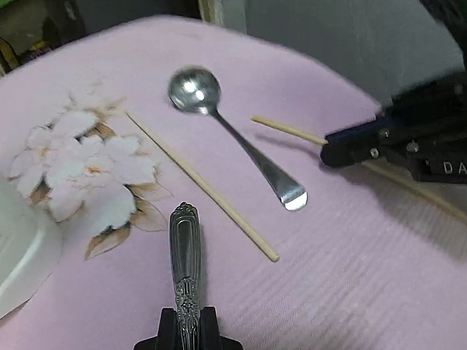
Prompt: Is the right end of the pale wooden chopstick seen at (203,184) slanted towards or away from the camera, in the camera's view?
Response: towards

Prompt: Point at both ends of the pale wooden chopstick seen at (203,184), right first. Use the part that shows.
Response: (277,261) and (126,112)

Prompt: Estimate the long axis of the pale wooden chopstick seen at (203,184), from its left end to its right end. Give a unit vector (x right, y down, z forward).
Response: [0.63, 0.56, -0.53]

